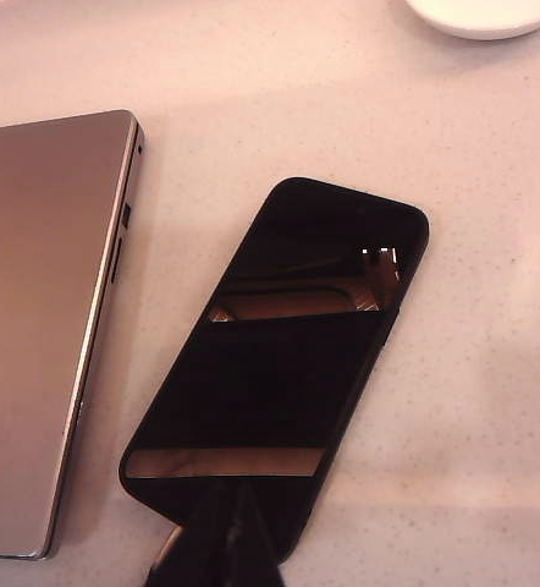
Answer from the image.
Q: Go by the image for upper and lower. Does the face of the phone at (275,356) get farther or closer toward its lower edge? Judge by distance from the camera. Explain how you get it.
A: Normal (right, down, forward): [-0.24, -0.43, -0.87]
Result: closer
